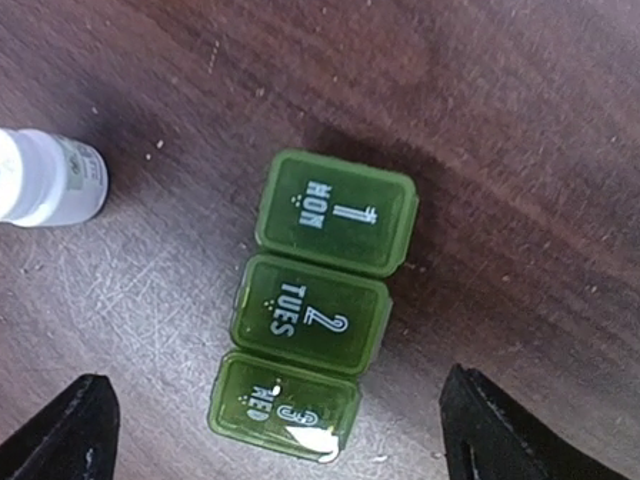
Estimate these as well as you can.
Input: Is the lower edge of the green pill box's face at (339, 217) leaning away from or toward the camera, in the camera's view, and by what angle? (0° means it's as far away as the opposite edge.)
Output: away from the camera by 3°
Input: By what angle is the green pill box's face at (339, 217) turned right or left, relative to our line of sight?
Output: right by 2°
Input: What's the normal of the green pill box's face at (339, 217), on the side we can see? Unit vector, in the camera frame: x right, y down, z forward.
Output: x=-0.01, y=0.10, z=-0.99
